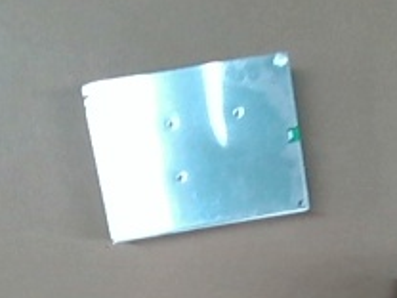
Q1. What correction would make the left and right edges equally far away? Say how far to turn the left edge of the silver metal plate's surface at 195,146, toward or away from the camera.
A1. 0 degrees

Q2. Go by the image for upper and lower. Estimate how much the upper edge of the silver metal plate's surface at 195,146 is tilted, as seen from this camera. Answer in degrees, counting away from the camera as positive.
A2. 3

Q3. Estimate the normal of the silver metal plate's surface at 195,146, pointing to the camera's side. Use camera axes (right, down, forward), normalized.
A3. (0.00, -0.04, -1.00)

